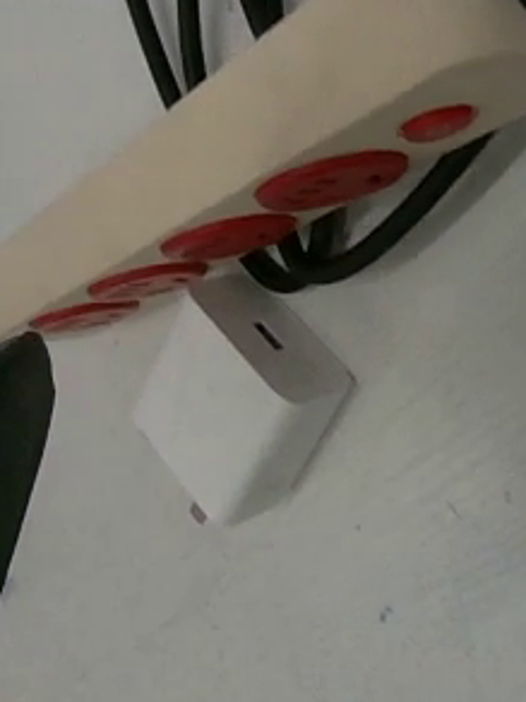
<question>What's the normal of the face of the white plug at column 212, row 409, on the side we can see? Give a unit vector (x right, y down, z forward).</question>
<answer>[-0.69, 0.21, -0.69]</answer>
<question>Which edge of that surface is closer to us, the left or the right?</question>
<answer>right</answer>
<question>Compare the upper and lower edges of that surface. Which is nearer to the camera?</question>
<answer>upper</answer>
